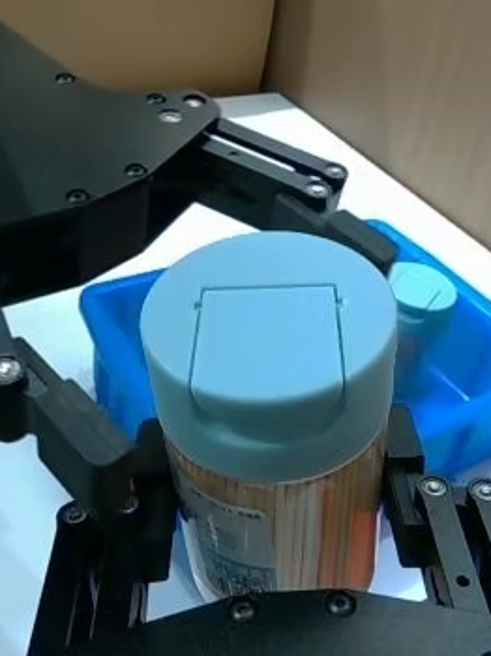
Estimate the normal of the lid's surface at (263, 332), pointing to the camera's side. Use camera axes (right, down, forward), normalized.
(-0.06, -0.70, -0.72)
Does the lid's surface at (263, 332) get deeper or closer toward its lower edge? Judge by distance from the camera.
closer
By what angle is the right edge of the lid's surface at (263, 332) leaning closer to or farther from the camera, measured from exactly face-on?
4 deg closer to the camera
